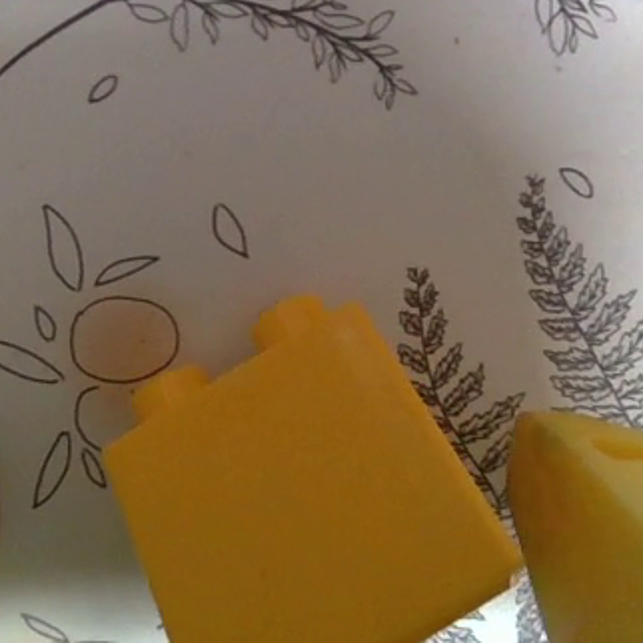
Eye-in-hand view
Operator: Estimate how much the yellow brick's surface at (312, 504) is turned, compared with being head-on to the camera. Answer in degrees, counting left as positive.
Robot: 4
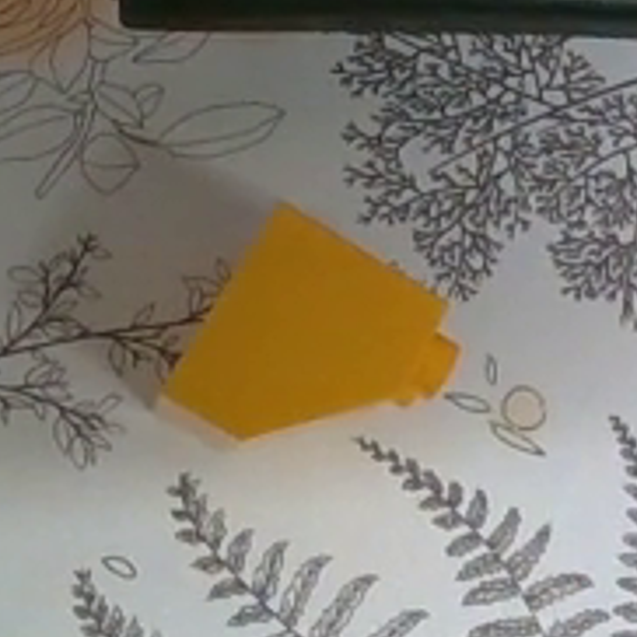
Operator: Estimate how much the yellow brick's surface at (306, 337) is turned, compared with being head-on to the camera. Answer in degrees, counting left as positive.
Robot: -7
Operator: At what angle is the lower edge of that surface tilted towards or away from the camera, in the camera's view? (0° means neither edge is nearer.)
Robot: towards by 8°
